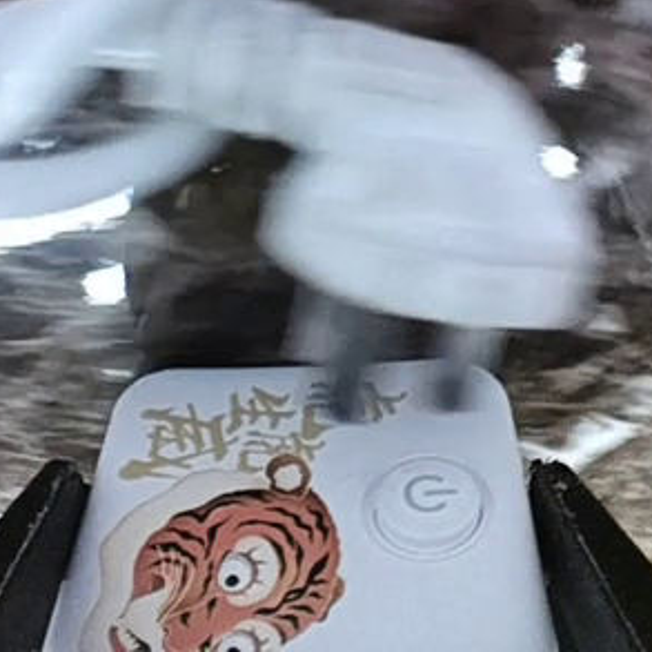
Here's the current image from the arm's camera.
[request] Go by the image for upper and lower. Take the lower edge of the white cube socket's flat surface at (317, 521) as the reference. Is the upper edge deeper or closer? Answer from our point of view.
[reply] Deeper
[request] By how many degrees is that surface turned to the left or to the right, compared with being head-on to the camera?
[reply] Left by 1 deg
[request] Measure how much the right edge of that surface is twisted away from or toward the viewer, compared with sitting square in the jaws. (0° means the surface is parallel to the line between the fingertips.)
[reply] Toward by 1 deg
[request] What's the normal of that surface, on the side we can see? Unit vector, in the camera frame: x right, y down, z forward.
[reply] [-0.01, -0.57, -0.82]
